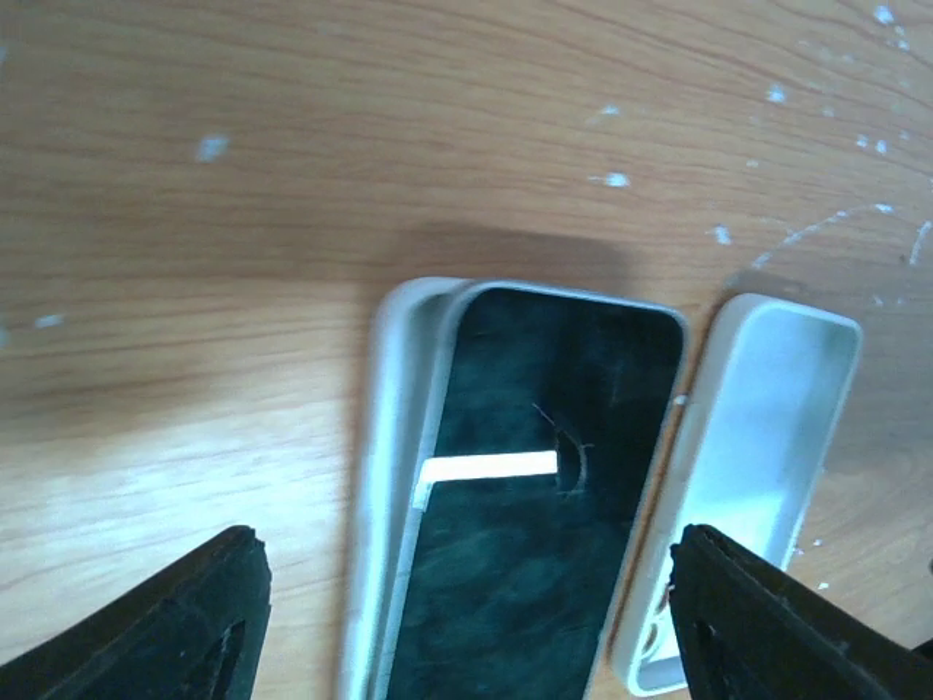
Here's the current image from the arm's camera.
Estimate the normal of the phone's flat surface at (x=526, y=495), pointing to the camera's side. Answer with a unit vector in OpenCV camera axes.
x=0.40, y=0.27, z=-0.88
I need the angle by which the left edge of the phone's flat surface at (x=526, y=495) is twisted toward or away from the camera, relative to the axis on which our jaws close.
24° toward the camera
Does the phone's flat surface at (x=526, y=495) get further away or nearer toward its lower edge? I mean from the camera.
further away
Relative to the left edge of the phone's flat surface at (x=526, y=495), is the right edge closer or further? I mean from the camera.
further
